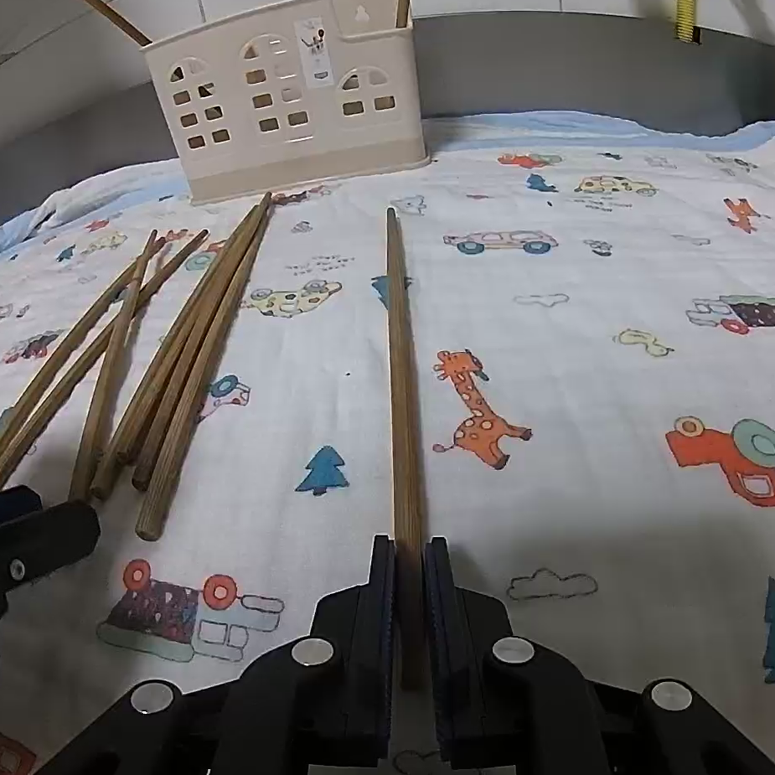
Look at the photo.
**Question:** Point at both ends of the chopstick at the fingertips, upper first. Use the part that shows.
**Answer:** (x=394, y=207) and (x=415, y=689)

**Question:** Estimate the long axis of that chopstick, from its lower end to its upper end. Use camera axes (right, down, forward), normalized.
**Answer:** [-0.01, -0.68, 0.73]

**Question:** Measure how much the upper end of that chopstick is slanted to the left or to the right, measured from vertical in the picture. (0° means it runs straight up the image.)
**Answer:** Left by 2°.

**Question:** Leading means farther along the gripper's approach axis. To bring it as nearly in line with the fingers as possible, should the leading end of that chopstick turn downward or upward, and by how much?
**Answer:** Turn it down by 32°.

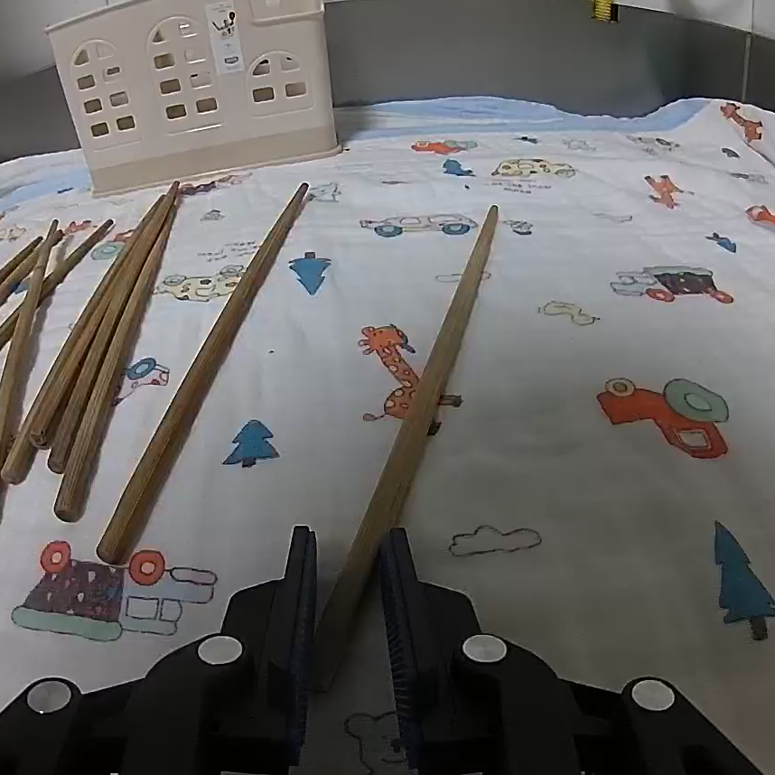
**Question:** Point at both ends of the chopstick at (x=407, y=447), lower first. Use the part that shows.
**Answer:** (x=308, y=683) and (x=496, y=207)

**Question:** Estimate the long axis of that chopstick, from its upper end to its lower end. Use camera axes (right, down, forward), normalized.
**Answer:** [-0.30, 0.64, -0.71]

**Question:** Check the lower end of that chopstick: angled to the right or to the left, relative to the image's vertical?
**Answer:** Left.

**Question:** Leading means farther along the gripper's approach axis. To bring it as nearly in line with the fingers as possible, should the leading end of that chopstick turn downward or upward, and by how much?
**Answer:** Turn it down by 30°.

